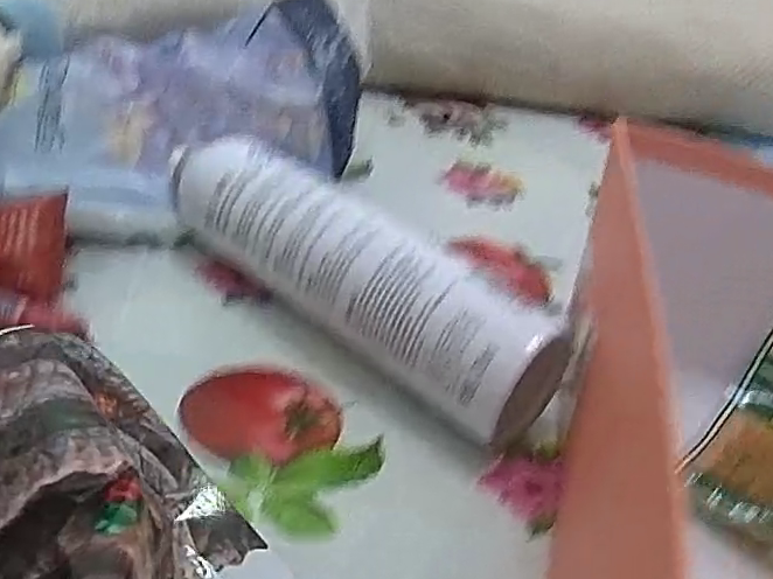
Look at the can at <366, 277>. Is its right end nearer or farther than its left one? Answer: nearer
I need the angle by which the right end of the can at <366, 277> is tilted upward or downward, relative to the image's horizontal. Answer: 35 deg down
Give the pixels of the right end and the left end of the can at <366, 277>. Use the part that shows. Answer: <544, 410> and <180, 153>
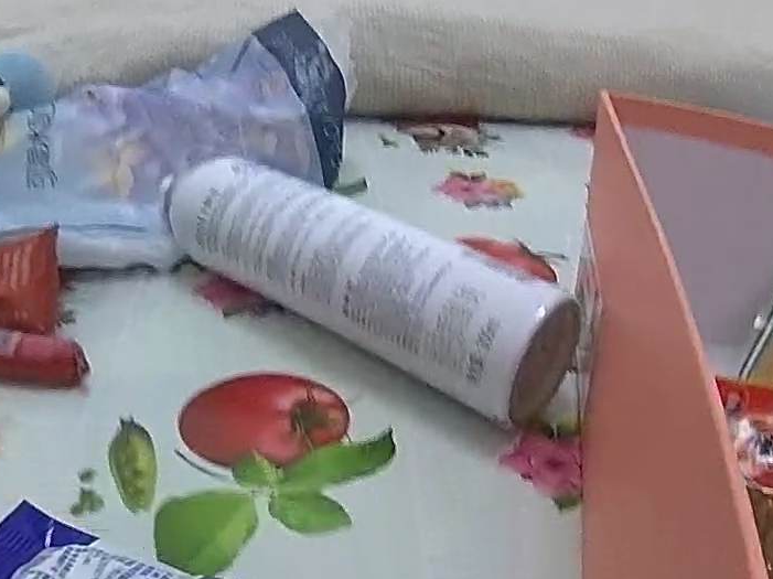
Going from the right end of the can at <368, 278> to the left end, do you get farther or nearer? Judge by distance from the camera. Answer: farther
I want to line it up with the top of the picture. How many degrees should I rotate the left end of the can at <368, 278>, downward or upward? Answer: turn it 28 deg down
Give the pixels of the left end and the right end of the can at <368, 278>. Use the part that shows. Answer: <170, 181> and <560, 387>
